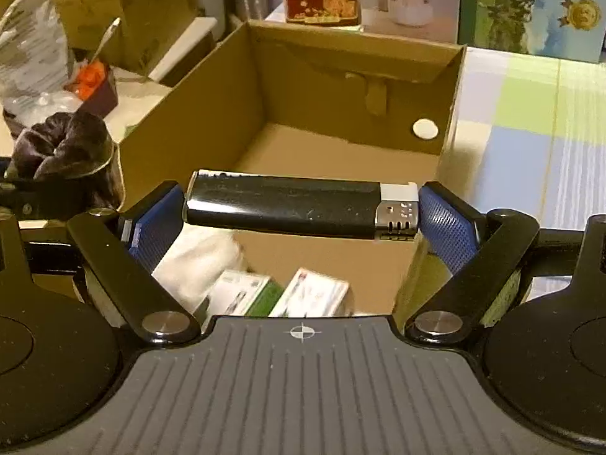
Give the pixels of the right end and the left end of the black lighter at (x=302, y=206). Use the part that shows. (x=418, y=215) and (x=185, y=191)
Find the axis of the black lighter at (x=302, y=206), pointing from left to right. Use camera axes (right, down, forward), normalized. x=0.99, y=0.11, z=-0.09
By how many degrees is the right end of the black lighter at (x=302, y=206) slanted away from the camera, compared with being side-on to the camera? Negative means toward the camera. -6
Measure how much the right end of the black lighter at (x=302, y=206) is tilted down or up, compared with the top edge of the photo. 6° down
